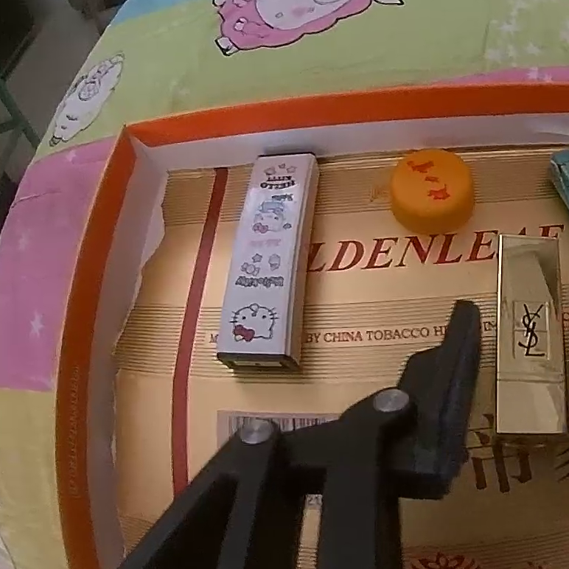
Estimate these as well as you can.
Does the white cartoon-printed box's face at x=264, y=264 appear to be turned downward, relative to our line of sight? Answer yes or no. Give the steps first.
Normal (right, down, forward): [-0.32, -0.47, -0.82]
Result: No
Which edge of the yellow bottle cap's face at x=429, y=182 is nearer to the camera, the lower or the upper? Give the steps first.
Normal (right, down, forward): [-0.35, -0.39, -0.85]
Result: The lower edge
